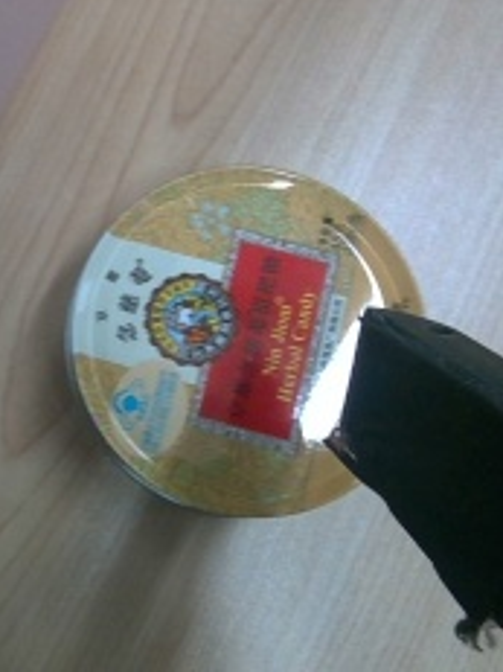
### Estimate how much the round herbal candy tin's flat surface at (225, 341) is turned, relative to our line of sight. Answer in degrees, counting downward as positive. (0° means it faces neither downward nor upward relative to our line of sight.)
-7

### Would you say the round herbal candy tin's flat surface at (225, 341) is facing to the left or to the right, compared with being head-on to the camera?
right

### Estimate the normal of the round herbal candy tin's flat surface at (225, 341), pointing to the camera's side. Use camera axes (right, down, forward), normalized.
x=0.26, y=-0.13, z=-0.96

